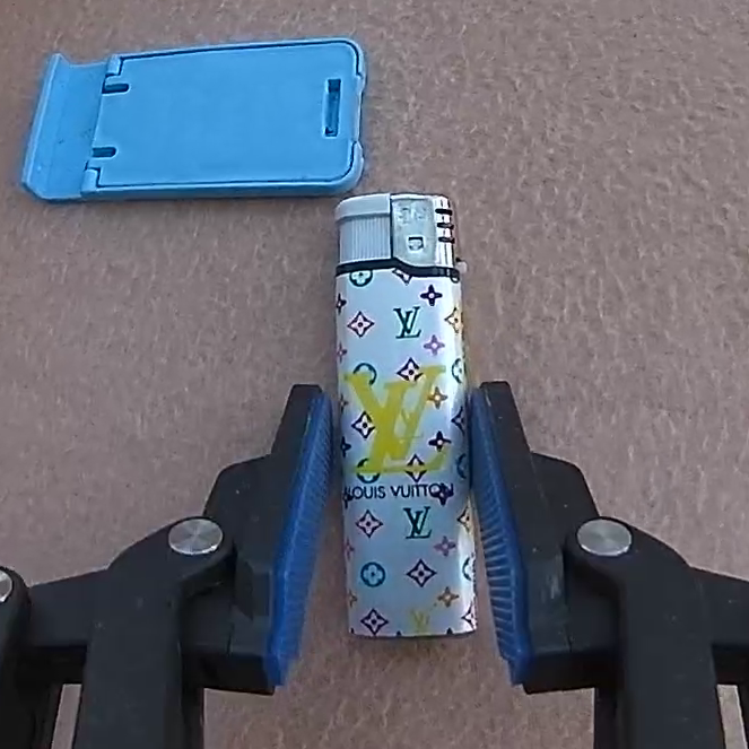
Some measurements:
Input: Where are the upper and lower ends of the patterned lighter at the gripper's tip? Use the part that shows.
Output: x=393, y=192 and x=412, y=638
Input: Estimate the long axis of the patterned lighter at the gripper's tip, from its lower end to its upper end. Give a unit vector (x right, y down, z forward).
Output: x=-0.04, y=-1.00, z=0.06
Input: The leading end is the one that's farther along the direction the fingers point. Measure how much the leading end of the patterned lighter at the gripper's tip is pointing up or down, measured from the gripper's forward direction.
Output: 60 deg up
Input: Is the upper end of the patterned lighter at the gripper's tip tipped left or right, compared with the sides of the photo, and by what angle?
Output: 2 deg left
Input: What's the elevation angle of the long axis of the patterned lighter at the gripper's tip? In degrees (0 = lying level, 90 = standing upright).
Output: 4 deg
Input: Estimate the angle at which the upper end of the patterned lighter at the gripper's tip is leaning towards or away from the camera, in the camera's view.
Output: 0 deg
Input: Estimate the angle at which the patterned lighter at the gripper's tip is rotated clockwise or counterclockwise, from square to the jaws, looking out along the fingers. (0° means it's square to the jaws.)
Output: 3 deg counterclockwise
